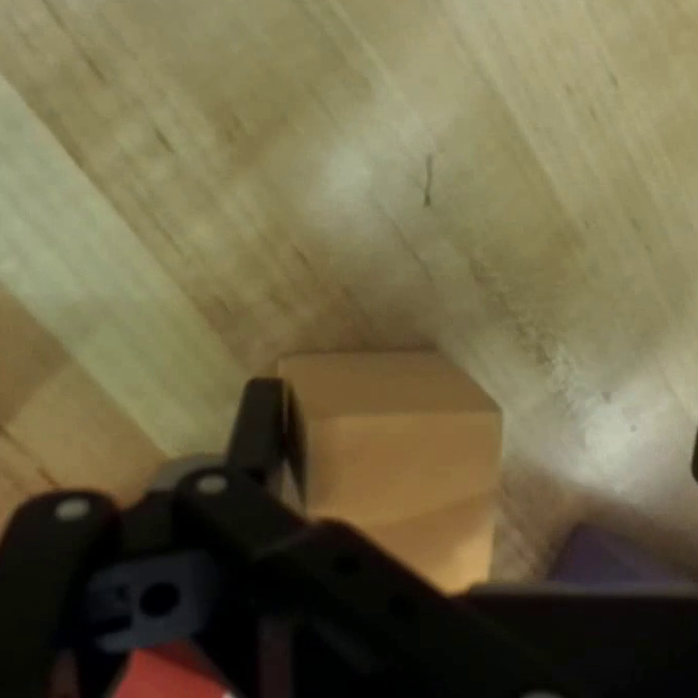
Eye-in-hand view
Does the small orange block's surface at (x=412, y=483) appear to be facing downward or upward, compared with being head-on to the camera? downward
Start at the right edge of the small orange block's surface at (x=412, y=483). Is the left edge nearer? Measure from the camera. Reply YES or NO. YES
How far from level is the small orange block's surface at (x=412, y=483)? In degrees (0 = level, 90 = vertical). 3°
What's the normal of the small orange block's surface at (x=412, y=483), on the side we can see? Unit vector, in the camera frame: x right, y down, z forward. (0.22, 0.25, -0.94)
